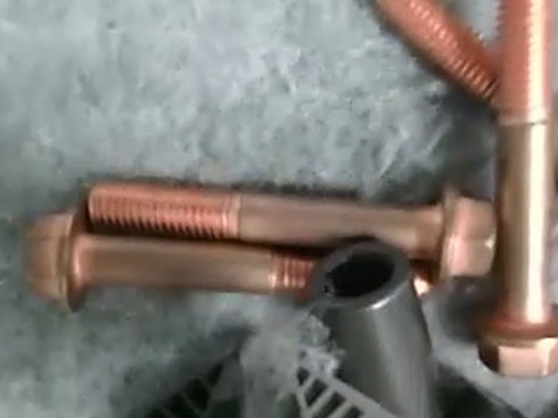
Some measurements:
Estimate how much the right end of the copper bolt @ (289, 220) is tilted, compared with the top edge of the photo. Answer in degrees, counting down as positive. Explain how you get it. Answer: Ends: right (494, 240); left (87, 200)
Result: 6
